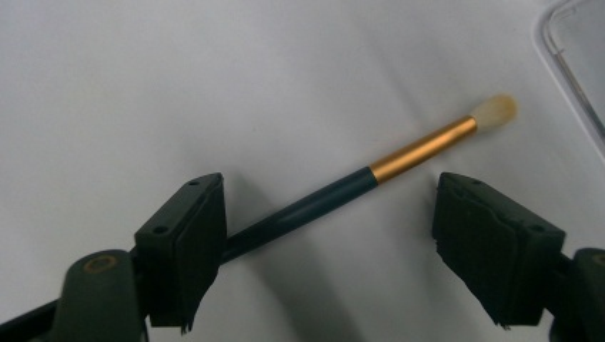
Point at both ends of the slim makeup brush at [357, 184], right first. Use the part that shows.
[515, 101] and [219, 255]
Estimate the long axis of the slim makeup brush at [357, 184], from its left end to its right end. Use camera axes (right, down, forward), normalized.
(0.88, -0.47, -0.11)
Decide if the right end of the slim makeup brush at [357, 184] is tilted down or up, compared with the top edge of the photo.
Up
